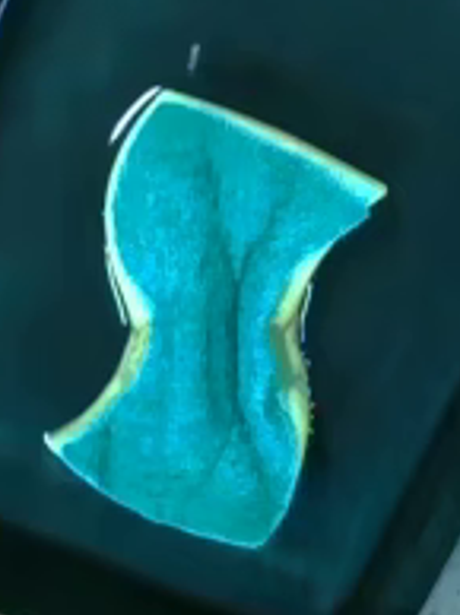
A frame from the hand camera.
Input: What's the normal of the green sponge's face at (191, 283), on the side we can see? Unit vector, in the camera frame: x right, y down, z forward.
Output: x=-0.03, y=0.23, z=-0.97
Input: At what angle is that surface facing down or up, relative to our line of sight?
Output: 12 degrees down.
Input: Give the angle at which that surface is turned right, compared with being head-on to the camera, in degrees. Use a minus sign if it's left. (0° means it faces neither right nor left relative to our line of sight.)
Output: -4
